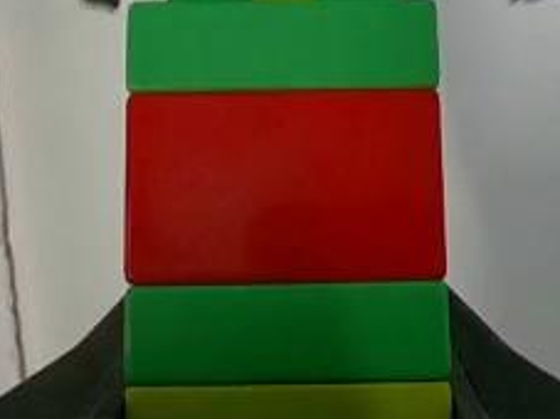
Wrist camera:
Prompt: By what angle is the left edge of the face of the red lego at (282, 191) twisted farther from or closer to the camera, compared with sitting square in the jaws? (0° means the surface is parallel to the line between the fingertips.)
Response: 0°.

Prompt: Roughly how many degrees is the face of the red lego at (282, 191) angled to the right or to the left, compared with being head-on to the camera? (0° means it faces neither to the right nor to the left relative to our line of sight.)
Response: 1° left.

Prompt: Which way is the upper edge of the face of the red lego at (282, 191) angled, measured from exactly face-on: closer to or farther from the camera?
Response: Farther.

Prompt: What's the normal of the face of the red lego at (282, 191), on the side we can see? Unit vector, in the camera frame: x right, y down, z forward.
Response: x=-0.02, y=-0.15, z=-0.99

